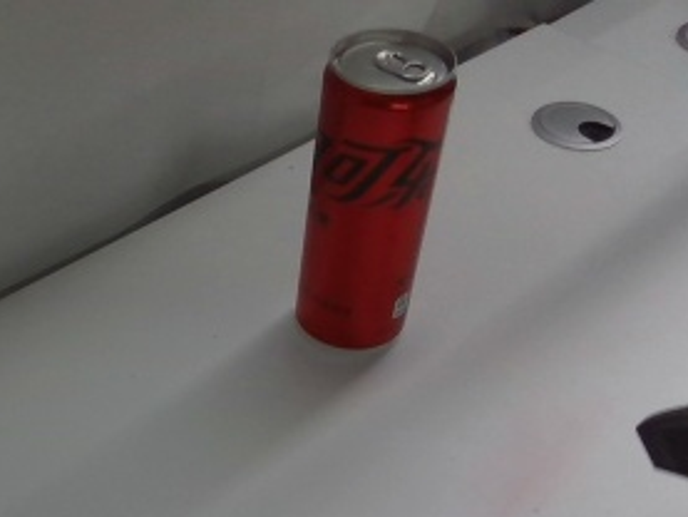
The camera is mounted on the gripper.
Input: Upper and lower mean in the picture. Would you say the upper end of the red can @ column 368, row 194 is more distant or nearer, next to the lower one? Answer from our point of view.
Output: Nearer.
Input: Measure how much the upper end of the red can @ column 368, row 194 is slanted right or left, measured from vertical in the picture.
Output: 10 deg right.
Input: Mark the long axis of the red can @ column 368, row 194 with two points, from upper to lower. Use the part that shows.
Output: column 398, row 30 and column 340, row 346
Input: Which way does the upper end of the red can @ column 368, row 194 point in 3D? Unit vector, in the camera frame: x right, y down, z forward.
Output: (0.13, -0.85, -0.51)
